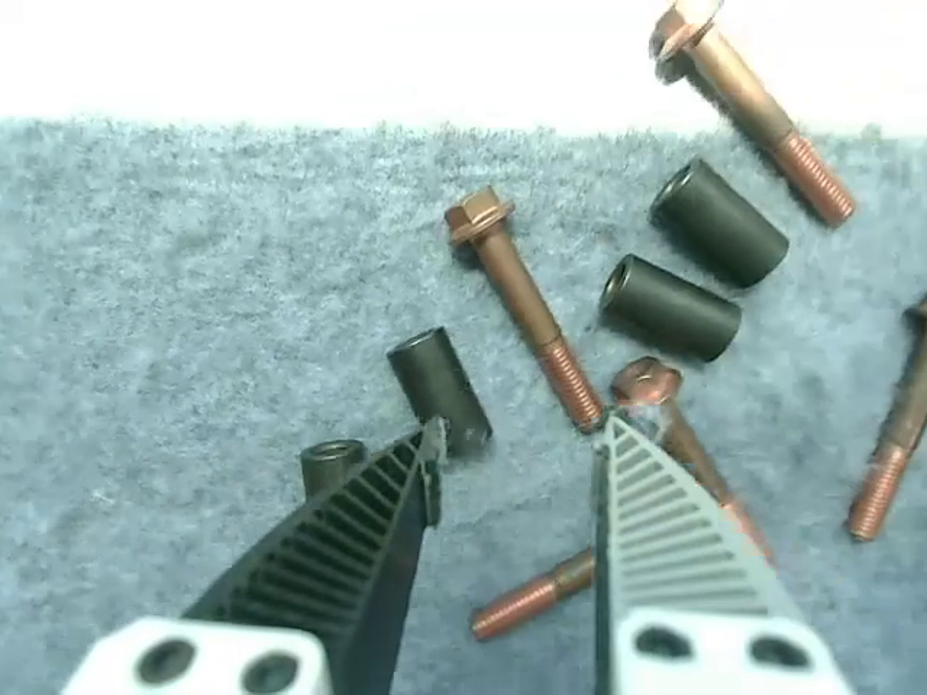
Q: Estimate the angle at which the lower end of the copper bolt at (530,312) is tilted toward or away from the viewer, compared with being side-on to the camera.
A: 14° away from the viewer
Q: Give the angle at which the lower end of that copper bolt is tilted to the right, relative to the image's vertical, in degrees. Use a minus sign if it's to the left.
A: 30
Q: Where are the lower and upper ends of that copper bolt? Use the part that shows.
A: (595,427) and (465,198)
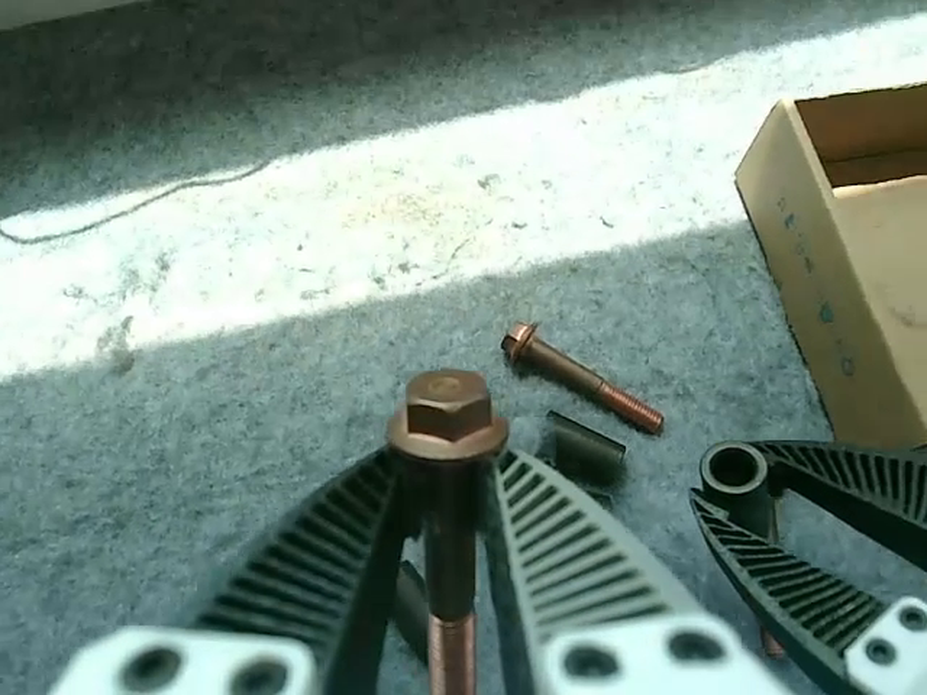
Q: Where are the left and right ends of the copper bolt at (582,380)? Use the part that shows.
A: (506,334) and (662,427)
